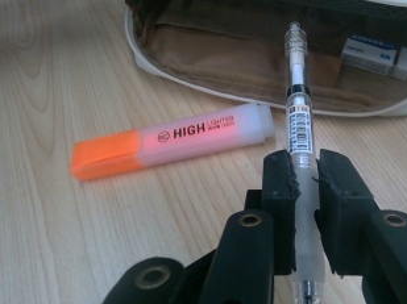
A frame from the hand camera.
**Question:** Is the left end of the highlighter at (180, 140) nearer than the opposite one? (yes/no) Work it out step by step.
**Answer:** Ends: left (69, 166); right (272, 118)
Axis, right to left (right, down, forward): [-0.94, 0.23, 0.24]
Result: no

